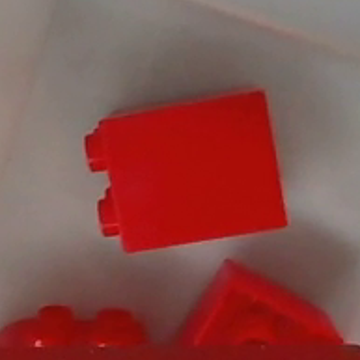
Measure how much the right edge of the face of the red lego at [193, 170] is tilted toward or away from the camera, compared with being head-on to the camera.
6° away
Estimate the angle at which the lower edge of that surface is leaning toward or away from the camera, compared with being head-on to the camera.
6° away
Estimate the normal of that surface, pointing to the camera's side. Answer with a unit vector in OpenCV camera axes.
(0.08, 0.12, -0.99)
